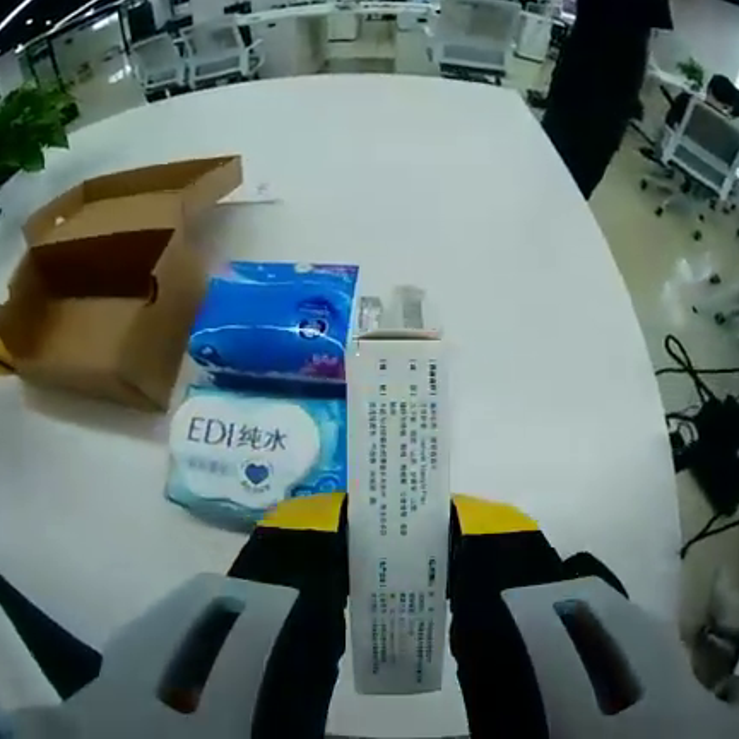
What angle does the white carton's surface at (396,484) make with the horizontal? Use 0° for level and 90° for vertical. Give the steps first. Normal (right, down, forward): x=-0.04, y=0.00, z=-1.00
Up: x=-0.02, y=-0.46, z=-0.89
Result: 27°
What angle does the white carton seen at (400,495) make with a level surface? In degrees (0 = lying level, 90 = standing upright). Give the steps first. Ends: upper (397,288); lower (399,695)
Axis, lower to upper (right, down, forward): x=-0.01, y=-1.00, z=0.01
Up: x=-0.02, y=-0.46, z=-0.89
Result: 27°
